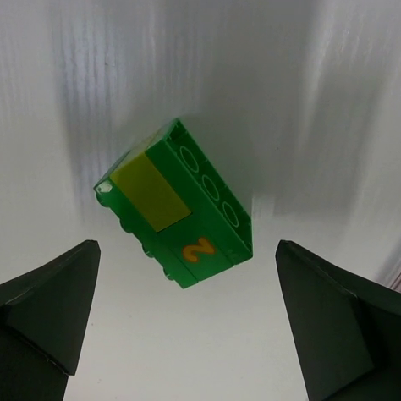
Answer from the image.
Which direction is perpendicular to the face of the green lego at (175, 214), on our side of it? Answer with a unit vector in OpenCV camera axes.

(-0.05, 0.48, -0.88)

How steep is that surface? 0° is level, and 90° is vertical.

3 degrees.

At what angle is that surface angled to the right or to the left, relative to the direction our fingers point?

Left by 5 degrees.

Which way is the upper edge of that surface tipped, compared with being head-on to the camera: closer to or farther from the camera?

Closer.

